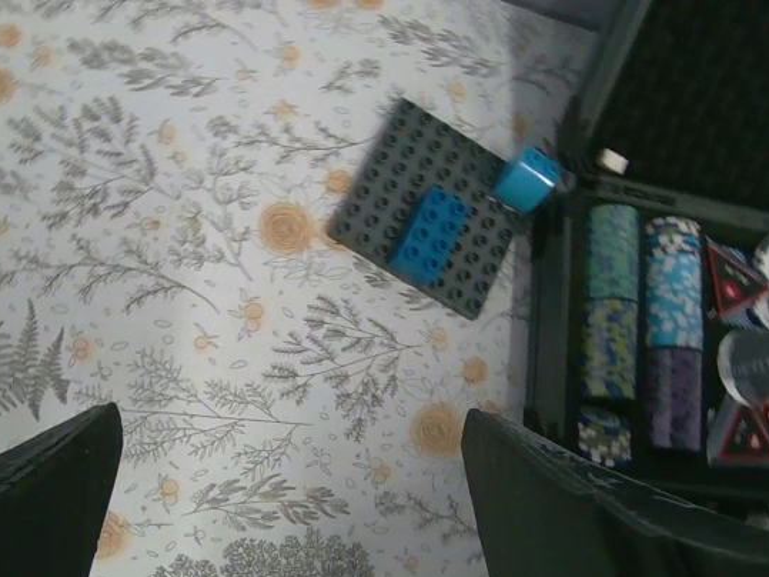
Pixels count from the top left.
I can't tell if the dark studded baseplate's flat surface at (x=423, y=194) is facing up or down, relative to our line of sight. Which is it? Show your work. Normal (right, down, forward): (0.34, -0.23, -0.91)
Result: up
